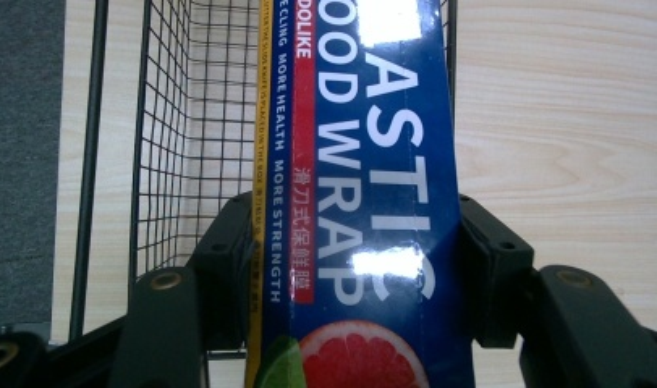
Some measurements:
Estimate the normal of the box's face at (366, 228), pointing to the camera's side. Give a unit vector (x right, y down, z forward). (0.22, -0.22, -0.95)
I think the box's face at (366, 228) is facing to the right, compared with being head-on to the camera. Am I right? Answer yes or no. Yes
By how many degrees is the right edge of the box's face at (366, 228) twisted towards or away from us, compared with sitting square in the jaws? 10° away
